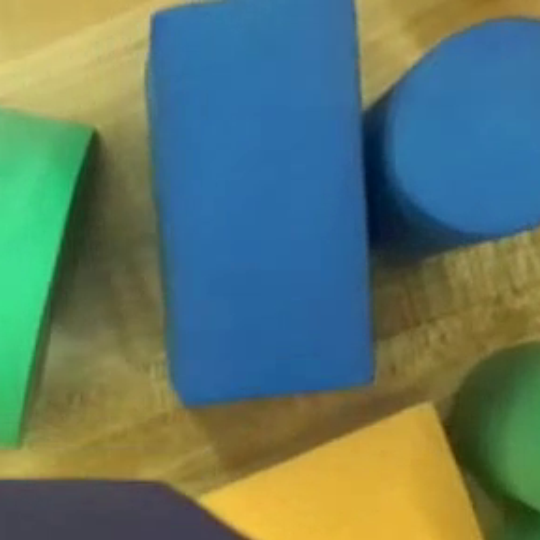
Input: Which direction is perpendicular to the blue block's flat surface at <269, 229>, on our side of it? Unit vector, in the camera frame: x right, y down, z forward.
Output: (0.04, -0.06, -1.00)
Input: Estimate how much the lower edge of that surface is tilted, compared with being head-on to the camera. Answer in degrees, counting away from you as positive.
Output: -5
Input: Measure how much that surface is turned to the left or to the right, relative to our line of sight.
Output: To the right by 2°
